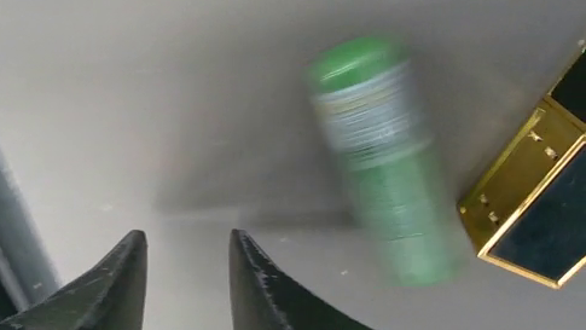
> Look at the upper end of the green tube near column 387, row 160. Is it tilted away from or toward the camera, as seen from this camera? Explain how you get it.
Ends: upper column 345, row 43; lower column 430, row 284
Axis, lower to upper (right, down, forward): x=-0.37, y=-0.85, z=-0.39
Result: toward the camera
